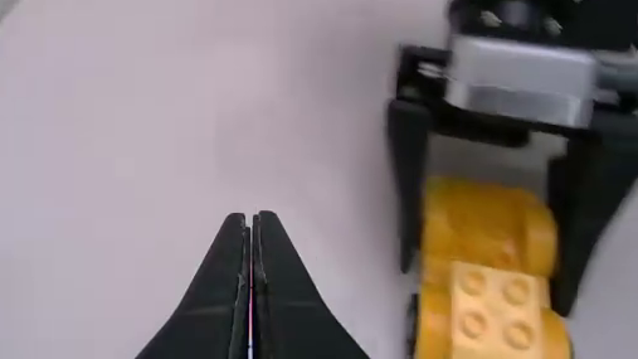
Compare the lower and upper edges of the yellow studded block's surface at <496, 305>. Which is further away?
Upper
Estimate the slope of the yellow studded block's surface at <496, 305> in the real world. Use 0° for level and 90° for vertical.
2°
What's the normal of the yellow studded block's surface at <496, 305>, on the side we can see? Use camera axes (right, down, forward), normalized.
[-0.04, -0.46, -0.89]
